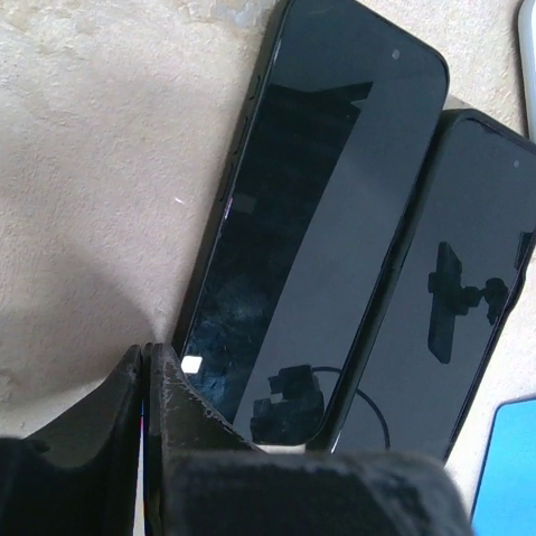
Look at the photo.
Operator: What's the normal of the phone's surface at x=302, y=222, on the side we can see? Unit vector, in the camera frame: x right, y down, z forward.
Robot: [0.53, 0.24, -0.82]
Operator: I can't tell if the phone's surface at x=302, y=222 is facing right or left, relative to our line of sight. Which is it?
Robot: right
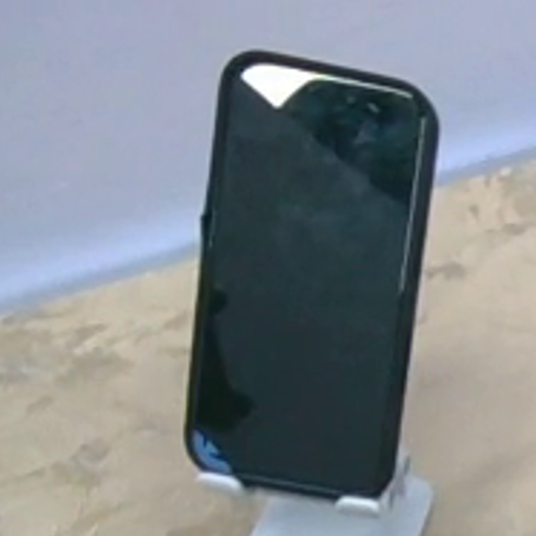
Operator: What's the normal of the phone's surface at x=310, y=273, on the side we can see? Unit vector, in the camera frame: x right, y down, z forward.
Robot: [-0.29, -0.10, -0.95]
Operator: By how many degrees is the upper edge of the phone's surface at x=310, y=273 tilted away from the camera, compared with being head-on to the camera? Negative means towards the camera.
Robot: 6
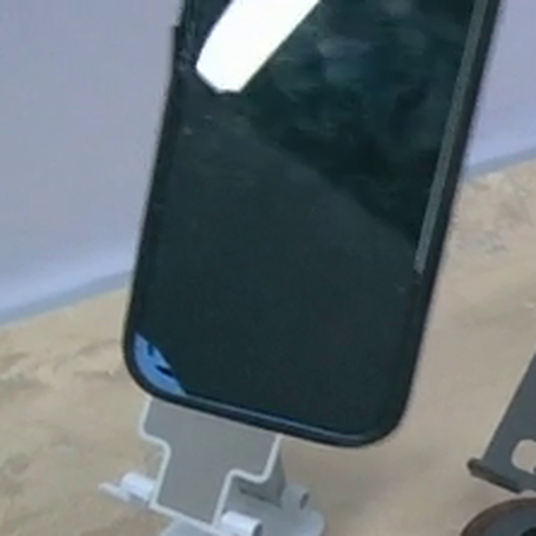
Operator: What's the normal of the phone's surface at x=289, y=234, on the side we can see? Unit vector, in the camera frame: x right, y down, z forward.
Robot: [-0.03, -0.11, -0.99]
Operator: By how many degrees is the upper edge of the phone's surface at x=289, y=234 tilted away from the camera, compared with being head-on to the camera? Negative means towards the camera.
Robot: 8
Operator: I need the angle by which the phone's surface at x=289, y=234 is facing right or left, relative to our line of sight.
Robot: 1 degree left
